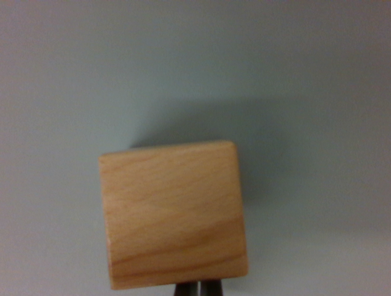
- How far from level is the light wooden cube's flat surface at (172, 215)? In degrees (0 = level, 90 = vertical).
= 2°.
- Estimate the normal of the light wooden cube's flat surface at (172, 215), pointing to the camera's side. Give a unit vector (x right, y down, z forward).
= x=0.01, y=0.02, z=-1.00
